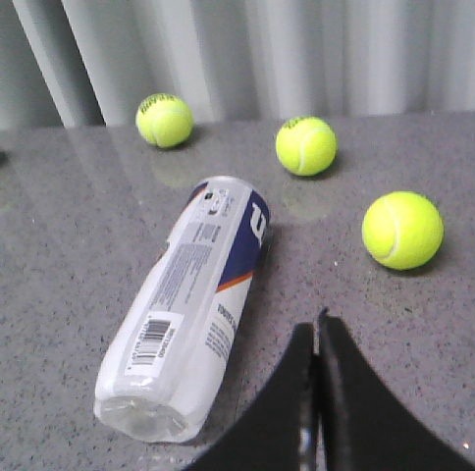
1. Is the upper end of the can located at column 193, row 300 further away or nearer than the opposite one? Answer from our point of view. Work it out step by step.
Ends: upper column 241, row 180; lower column 139, row 439
Axis, lower to upper (right, down, forward): x=0.23, y=-0.66, z=0.71
Result: further away
